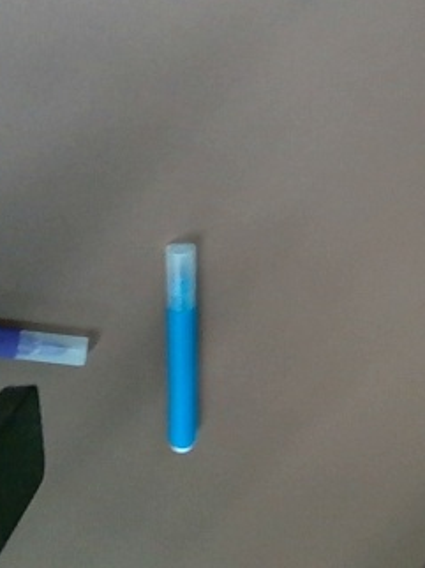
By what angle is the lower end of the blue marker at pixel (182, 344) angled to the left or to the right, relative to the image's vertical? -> Right by 1 deg
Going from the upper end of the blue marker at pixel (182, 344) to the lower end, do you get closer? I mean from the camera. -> No
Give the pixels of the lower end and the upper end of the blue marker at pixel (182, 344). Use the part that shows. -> (183, 452) and (181, 244)
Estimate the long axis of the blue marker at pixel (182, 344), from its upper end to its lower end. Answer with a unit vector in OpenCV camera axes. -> (0.00, 0.87, 0.49)
